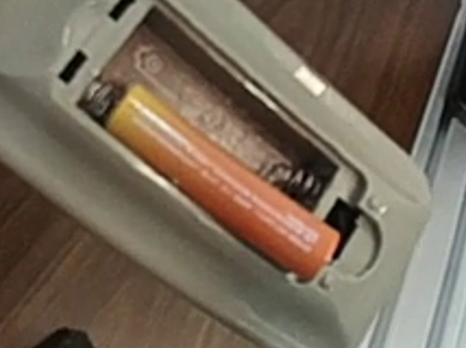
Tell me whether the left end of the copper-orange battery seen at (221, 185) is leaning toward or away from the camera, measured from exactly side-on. Toward the camera.
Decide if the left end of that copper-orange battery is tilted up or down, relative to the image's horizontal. Up.
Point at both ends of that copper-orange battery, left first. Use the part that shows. (118, 100) and (326, 265)
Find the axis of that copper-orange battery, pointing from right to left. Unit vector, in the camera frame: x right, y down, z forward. [-0.77, -0.62, -0.17]
